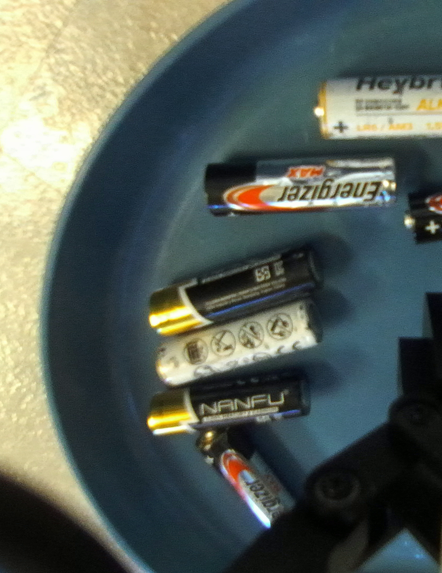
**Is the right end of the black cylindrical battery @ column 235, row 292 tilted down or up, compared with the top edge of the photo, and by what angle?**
17° up.

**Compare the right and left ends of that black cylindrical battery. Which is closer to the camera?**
The right end.

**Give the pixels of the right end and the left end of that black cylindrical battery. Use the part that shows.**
column 317, row 267 and column 148, row 319

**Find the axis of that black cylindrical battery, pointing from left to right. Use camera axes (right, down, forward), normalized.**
[0.89, -0.28, -0.36]

